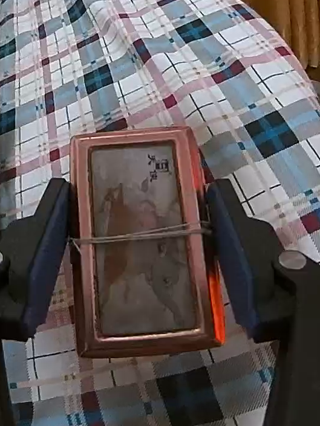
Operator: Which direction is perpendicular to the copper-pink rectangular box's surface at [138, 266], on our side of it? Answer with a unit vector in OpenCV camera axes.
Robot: [0.01, -0.23, -0.97]
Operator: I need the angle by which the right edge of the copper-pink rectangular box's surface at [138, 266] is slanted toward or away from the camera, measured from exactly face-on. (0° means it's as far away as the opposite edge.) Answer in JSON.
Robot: {"direction": "toward", "degrees": 3}
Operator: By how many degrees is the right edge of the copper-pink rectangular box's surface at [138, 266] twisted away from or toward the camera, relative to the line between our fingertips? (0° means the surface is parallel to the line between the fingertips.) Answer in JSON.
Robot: {"direction": "toward", "degrees": 3}
